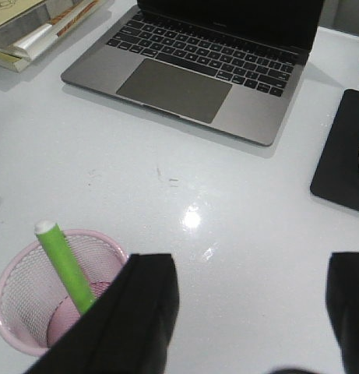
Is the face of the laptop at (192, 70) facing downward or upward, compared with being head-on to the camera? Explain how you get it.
Normal (right, down, forward): (-0.06, -0.57, -0.82)
Result: Up.
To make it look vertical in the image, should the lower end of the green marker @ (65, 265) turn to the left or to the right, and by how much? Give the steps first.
Ends: lower (89, 309); upper (41, 221)
Result: Turn it 29° left.
